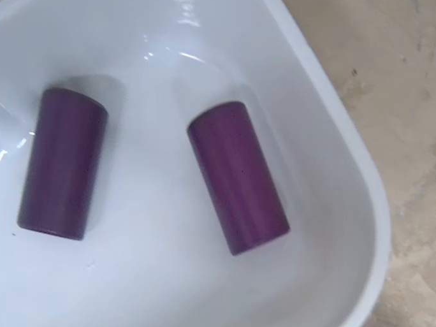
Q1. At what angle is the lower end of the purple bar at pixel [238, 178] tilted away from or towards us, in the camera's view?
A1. towards us by 10°

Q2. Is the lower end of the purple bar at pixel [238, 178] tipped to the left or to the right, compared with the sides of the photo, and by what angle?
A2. to the right by 19°

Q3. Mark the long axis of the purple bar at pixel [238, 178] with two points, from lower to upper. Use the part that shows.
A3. [261, 244] and [213, 107]

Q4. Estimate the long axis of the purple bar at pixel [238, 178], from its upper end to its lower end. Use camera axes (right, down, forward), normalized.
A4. [0.34, 0.91, -0.21]

